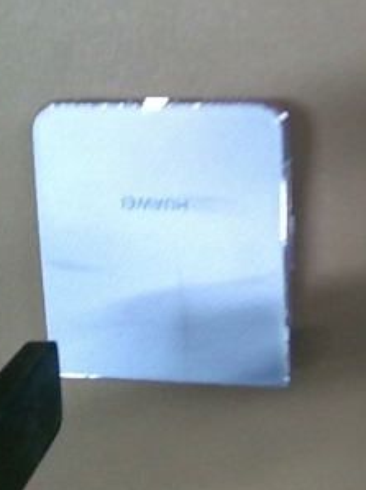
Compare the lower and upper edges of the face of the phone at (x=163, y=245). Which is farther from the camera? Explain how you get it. Normal (right, down, forward): x=-0.23, y=0.28, z=-0.93
Result: The lower edge
